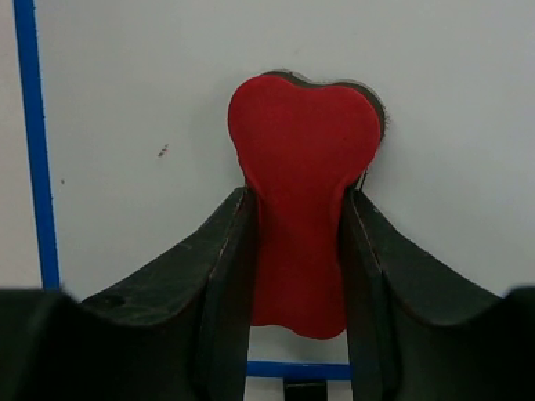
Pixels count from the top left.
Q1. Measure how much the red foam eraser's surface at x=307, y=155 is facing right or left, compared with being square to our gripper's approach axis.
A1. Left by 7°

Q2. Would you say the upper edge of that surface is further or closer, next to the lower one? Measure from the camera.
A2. Closer

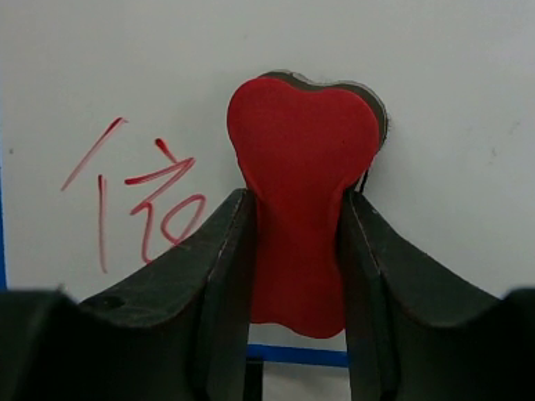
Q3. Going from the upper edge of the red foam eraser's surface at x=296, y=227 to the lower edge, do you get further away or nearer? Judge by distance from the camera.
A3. Further away

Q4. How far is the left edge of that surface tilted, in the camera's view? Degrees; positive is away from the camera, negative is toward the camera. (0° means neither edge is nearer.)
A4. 6

